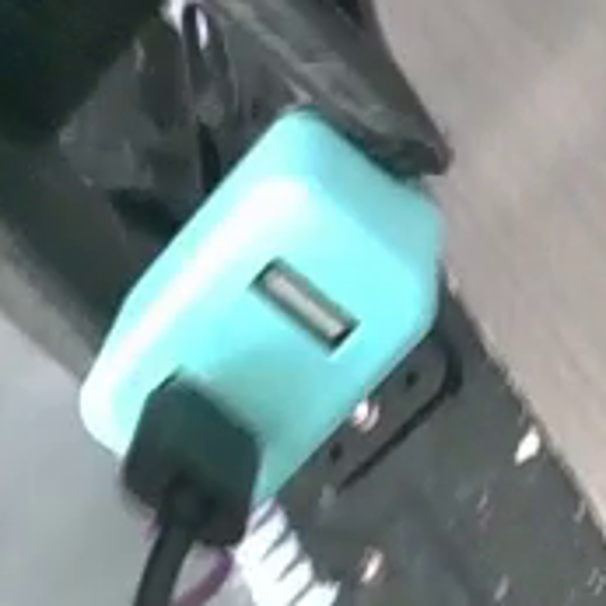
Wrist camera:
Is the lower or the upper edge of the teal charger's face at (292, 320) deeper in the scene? the lower edge
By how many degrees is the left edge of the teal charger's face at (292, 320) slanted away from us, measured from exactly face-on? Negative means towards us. 7
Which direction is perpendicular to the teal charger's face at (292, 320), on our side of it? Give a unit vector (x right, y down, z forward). x=-0.10, y=0.24, z=-0.97
